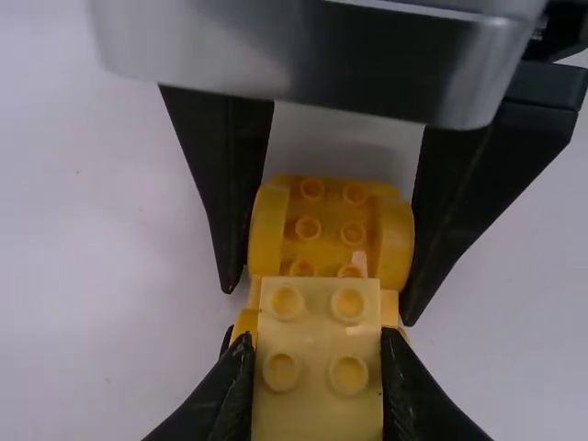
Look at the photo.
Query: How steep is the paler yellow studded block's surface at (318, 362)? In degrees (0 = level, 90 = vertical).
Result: 4 deg
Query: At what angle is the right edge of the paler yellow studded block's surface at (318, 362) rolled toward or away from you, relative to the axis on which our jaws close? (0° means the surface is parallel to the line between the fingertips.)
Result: 1 deg toward
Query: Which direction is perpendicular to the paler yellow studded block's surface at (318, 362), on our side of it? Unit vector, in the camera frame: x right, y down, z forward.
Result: x=-0.05, y=-0.36, z=-0.93
